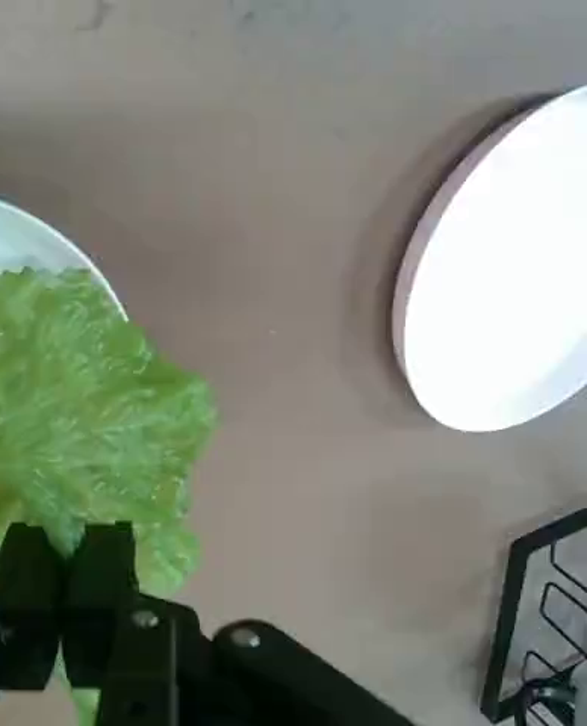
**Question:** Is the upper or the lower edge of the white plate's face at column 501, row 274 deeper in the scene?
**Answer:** the lower edge

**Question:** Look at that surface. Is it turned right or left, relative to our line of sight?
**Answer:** right

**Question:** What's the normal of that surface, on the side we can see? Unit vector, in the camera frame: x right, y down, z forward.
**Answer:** [0.56, 0.39, -0.73]

